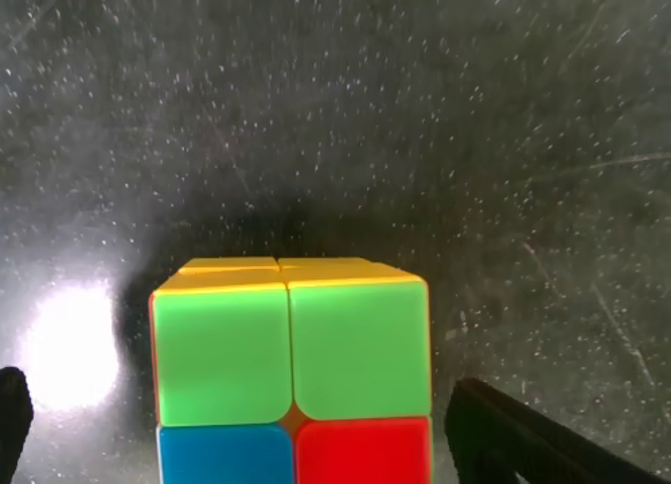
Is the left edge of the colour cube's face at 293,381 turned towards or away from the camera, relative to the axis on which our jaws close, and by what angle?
Away from the camera by 1 deg.

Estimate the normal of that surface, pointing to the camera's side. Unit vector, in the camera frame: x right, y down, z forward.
(0.19, 0.04, -0.98)

